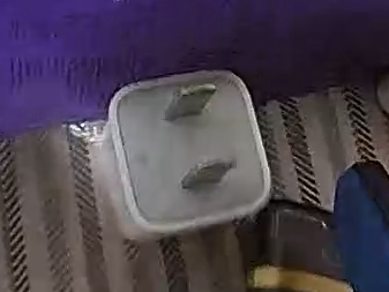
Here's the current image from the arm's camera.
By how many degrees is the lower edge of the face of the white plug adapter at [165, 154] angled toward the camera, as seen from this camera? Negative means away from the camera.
10
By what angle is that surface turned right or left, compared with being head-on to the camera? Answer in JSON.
{"direction": "right", "degrees": 9}
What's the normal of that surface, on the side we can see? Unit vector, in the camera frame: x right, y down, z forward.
x=0.20, y=-0.18, z=-0.96
